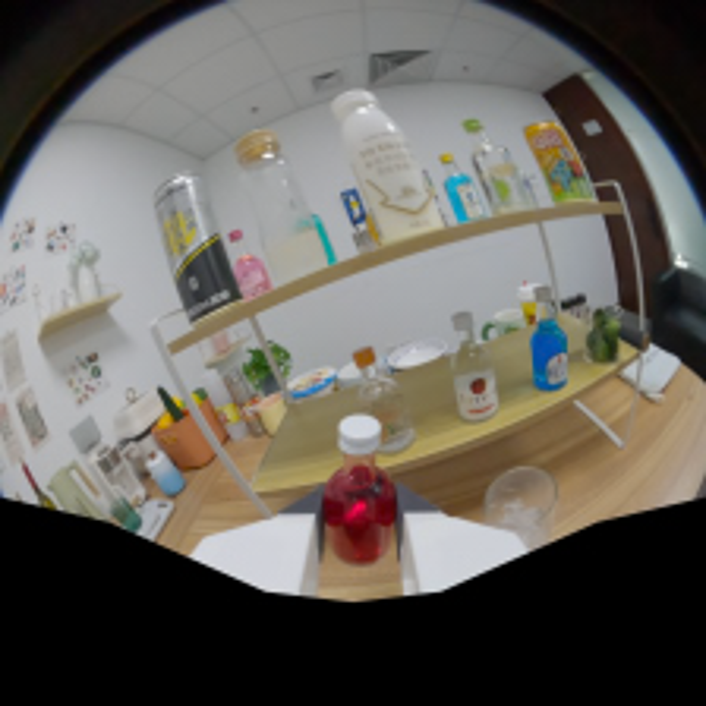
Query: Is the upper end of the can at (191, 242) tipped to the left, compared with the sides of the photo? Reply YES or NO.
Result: YES
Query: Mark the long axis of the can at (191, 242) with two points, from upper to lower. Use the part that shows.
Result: (174, 176) and (216, 310)
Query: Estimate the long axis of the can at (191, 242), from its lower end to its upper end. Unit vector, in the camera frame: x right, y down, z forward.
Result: (-0.35, -0.90, -0.27)
